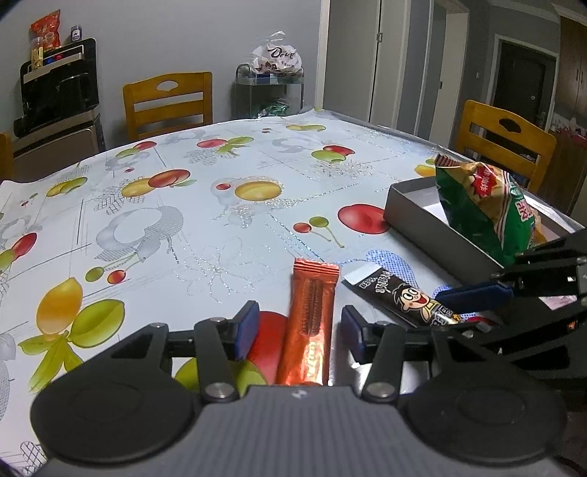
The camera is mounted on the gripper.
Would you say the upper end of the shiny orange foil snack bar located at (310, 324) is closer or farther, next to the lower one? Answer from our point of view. Farther.
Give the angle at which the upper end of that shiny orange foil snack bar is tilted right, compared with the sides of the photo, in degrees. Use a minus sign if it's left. 7
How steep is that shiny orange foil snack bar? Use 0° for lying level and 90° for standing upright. 0 deg.
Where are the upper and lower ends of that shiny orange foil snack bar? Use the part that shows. (317, 261) and (302, 388)
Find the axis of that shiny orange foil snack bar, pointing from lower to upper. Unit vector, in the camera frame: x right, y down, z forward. x=0.14, y=-0.60, z=0.79
